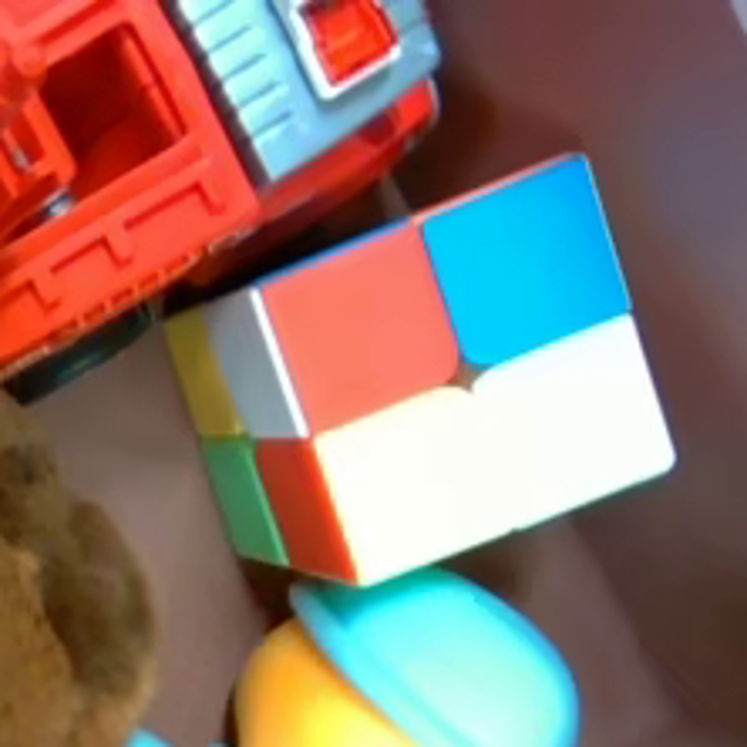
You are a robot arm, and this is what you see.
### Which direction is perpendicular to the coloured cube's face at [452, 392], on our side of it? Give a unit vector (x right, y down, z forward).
[0.42, -0.01, -0.91]

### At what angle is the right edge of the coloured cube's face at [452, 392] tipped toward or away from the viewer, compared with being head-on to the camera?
28 degrees away

